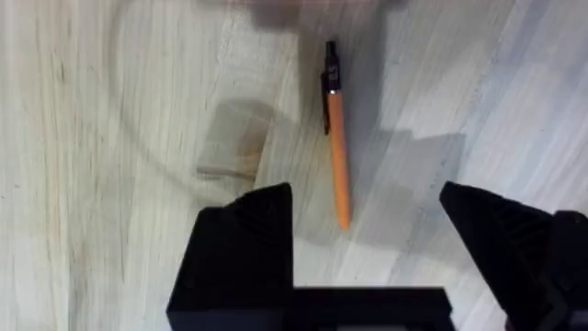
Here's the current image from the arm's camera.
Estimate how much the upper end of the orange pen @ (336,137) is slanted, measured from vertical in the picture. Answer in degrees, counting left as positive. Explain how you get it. Ends: upper (327,41); lower (345,230)
Result: 5
